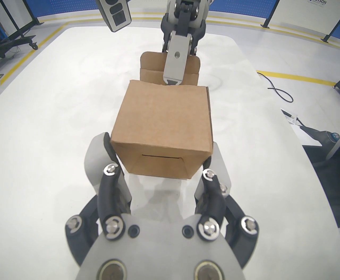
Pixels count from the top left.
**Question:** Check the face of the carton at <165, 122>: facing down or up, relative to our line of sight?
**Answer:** up

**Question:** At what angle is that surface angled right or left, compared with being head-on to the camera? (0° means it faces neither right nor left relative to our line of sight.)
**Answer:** right by 7 deg

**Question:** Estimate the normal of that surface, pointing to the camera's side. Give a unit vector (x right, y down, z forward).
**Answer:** (0.12, -0.57, -0.81)

